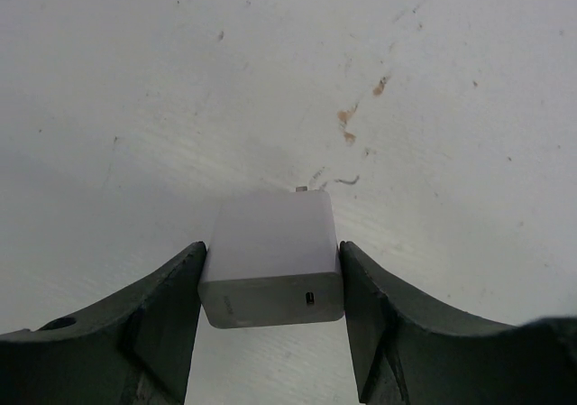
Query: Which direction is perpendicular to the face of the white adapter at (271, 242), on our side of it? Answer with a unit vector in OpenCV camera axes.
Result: x=-0.08, y=-0.85, z=-0.52
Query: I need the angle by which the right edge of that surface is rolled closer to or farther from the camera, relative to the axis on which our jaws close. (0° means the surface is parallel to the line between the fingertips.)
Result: closer to the camera by 5 deg
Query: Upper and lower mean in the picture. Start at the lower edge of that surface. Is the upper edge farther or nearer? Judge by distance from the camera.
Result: farther
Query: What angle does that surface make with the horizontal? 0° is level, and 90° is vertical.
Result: 58 deg
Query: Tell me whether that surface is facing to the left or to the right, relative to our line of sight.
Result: to the left
